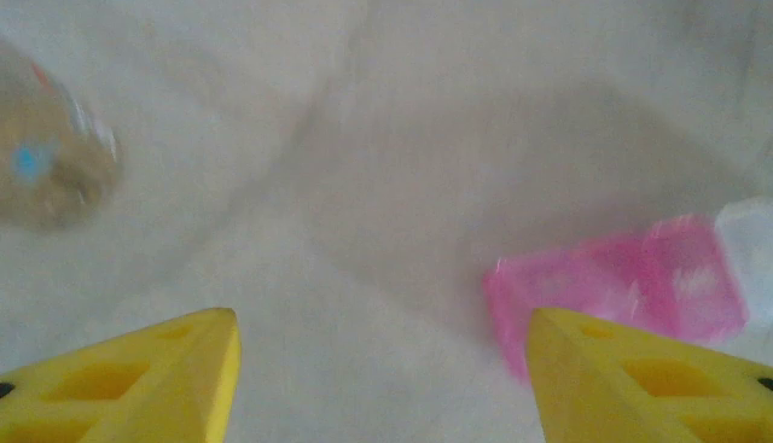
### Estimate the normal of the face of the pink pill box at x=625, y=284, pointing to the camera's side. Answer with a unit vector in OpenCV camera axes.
(0.02, -0.17, -0.98)

